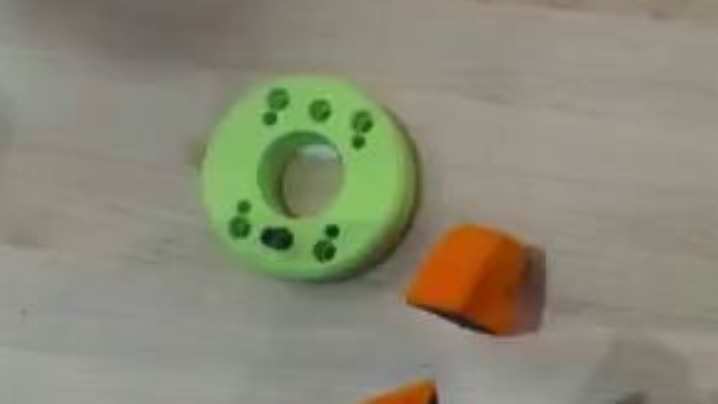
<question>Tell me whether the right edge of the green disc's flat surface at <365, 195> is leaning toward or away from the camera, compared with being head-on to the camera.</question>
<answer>toward</answer>
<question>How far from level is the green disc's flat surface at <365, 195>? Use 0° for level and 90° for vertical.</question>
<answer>0 degrees</answer>
